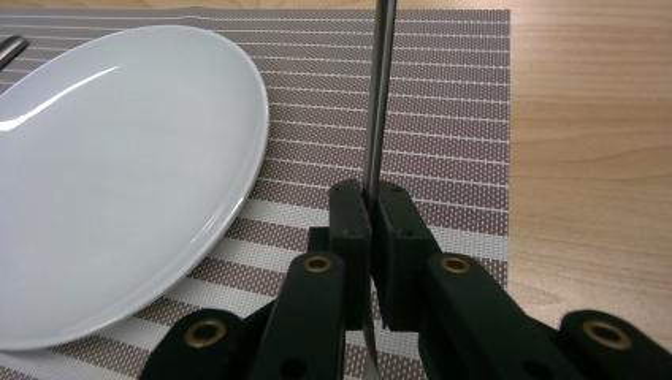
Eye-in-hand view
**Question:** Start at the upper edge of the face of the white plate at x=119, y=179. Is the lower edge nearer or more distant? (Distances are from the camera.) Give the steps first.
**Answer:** Normal (right, down, forward): x=-0.16, y=-0.46, z=-0.87
Result: Nearer

